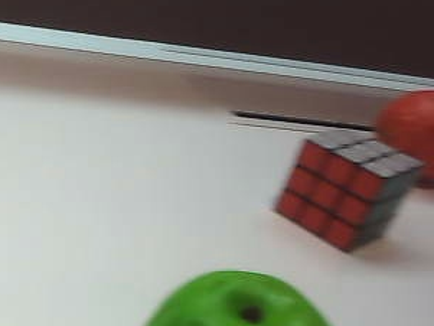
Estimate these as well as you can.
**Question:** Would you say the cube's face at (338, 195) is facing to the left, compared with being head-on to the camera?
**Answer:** Yes

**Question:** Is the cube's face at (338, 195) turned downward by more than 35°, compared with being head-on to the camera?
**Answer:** No

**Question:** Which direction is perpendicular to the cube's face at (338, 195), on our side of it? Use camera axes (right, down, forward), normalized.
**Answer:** [-0.52, 0.17, -0.84]

